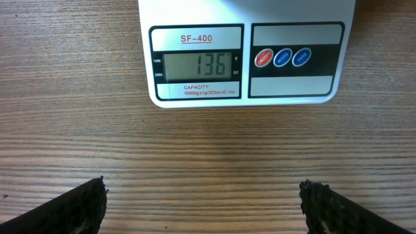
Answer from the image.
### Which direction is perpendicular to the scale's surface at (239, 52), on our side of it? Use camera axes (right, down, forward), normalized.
x=0.01, y=0.37, z=-0.93

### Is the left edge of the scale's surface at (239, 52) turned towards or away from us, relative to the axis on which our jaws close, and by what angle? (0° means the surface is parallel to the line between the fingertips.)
Towards us by 1 deg.

